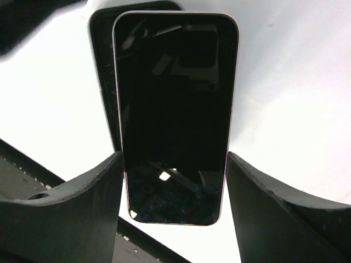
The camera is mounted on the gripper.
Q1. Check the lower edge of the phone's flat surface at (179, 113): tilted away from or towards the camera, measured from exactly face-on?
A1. away

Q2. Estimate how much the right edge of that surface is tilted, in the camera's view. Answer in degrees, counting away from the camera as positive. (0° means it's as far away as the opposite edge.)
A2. -3

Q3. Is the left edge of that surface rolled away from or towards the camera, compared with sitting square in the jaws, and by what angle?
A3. away by 3°

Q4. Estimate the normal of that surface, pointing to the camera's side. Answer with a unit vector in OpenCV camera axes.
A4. (-0.06, 0.35, -0.94)

